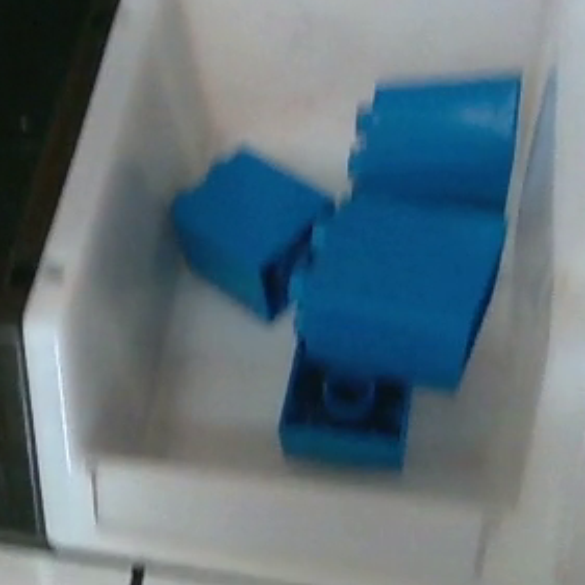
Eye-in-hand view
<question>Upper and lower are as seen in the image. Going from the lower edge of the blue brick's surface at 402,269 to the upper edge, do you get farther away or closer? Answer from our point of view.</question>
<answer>farther away</answer>
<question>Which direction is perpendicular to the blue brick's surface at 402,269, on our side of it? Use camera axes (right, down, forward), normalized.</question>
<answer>x=-0.18, y=-0.55, z=-0.81</answer>
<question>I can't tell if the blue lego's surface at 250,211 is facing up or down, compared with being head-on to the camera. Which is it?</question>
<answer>up</answer>
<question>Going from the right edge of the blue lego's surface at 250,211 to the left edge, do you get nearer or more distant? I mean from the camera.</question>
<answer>more distant</answer>
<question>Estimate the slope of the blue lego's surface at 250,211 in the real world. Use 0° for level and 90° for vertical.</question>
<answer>2°</answer>
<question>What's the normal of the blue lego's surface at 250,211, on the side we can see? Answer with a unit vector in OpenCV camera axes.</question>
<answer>x=-0.13, y=-0.53, z=-0.83</answer>
